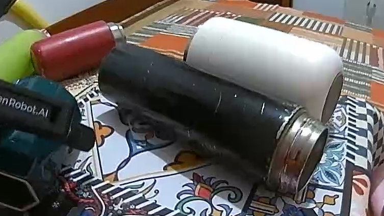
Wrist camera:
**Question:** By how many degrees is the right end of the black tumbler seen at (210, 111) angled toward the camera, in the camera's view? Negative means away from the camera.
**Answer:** 36

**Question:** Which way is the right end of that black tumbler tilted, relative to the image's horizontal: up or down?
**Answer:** Down

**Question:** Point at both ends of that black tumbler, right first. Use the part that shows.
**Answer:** (318, 163) and (101, 62)

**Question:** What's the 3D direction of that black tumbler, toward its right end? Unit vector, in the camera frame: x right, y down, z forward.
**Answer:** (0.75, 0.35, -0.57)

